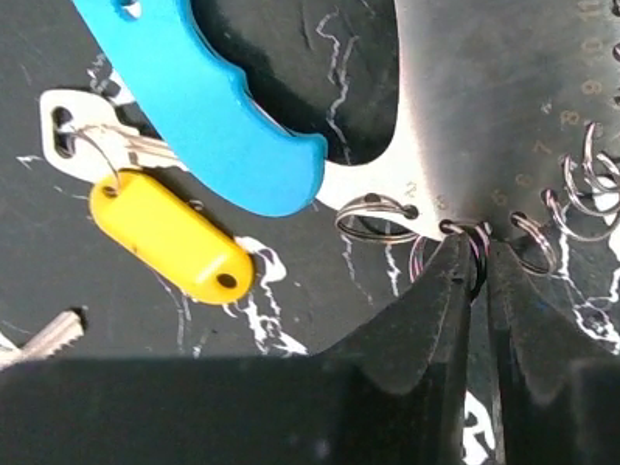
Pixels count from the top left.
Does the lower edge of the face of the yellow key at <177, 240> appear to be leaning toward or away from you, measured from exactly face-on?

Away from me.

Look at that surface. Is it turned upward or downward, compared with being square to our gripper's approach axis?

Upward.

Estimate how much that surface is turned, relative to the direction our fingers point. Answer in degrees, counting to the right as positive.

6

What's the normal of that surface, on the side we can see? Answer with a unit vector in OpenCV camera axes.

[-0.16, 0.46, -0.87]

